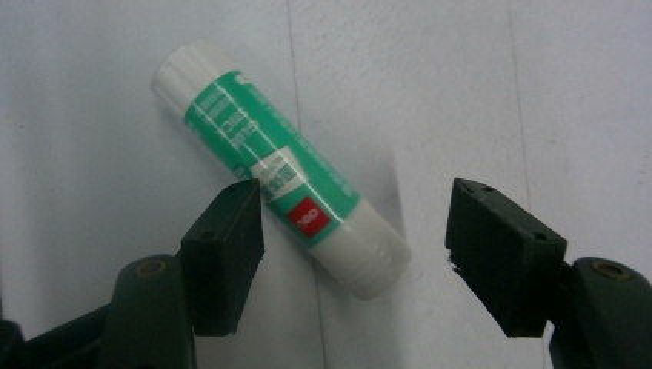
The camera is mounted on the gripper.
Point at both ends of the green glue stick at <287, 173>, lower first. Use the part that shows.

<392, 283> and <173, 52>

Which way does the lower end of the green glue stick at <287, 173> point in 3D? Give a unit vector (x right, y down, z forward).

x=0.68, y=0.73, z=0.11

